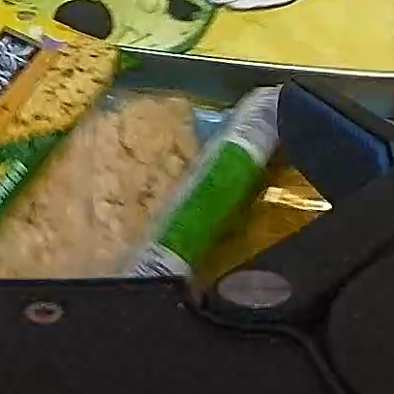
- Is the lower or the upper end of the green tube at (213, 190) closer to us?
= Lower
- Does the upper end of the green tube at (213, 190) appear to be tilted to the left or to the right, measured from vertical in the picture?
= Right
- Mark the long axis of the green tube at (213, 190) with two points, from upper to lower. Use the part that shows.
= (279, 85) and (143, 292)
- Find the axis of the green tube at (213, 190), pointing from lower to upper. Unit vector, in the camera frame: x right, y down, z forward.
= (0.45, -0.69, 0.57)
